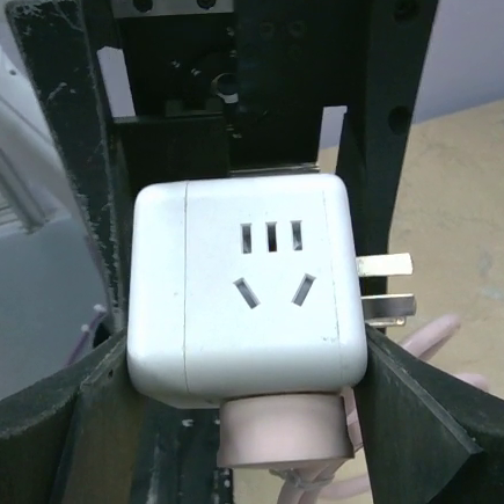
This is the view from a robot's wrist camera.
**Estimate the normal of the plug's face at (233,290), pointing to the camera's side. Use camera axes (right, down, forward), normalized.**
[-0.04, -0.36, -0.93]

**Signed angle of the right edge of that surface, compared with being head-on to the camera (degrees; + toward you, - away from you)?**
4

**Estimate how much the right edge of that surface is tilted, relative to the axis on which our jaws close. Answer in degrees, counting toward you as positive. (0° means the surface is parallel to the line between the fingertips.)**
2

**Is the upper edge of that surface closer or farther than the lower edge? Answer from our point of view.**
Farther.

